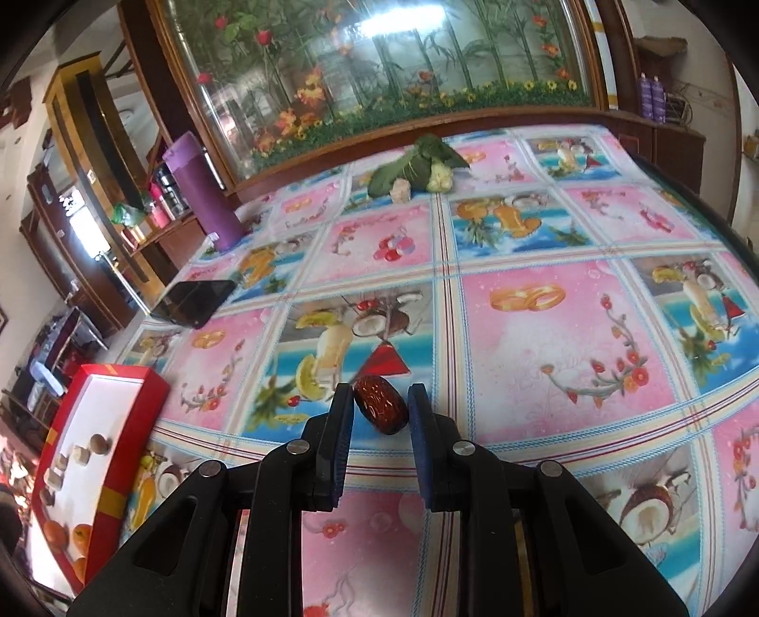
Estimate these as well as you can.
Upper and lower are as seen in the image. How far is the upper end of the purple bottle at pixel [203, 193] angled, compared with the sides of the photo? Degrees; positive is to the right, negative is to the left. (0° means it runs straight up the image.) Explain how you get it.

Ends: upper [175, 140]; lower [234, 245]
Result: -29

